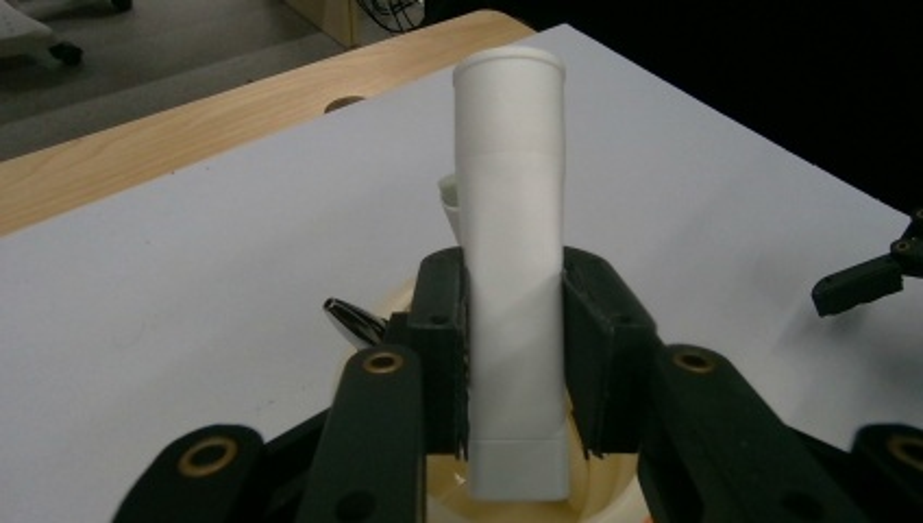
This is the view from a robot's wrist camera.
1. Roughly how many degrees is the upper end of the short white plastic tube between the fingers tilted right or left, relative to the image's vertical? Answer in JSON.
{"direction": "left", "degrees": 3}
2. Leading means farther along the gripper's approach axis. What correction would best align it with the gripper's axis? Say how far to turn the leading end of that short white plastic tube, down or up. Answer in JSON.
{"turn": "down", "degrees": 65}
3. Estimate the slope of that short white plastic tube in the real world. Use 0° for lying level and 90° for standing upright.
32°.
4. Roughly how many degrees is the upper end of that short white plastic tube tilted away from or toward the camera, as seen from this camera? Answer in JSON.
{"direction": "away", "degrees": 6}
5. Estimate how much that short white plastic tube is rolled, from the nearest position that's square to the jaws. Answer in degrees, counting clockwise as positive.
-3
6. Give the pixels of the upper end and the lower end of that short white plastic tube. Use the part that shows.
[502, 47] and [523, 499]
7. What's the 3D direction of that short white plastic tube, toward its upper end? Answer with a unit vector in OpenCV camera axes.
x=-0.03, y=-0.99, z=0.11
